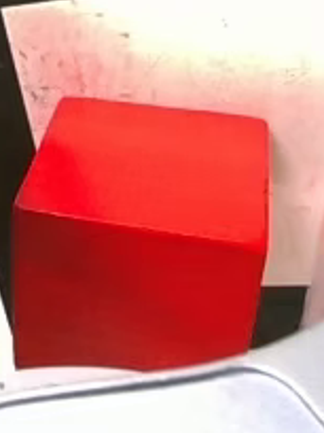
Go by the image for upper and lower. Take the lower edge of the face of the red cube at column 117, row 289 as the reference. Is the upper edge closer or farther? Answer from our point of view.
Closer.

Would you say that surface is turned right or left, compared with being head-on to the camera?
Left.

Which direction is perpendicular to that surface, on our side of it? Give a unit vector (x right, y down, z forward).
[-0.10, 0.54, -0.84]

